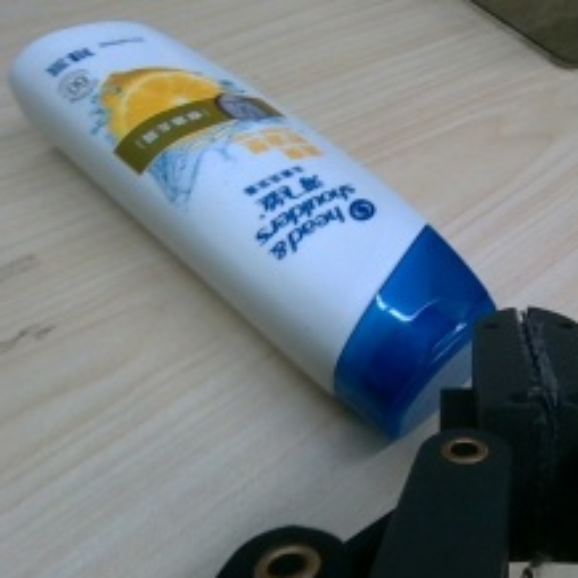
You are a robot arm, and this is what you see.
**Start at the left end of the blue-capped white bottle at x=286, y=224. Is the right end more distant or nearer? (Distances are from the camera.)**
Nearer

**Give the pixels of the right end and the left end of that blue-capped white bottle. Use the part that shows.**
x=461, y=376 and x=55, y=22

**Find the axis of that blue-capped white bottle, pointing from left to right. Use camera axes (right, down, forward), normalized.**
(0.62, 0.59, -0.52)

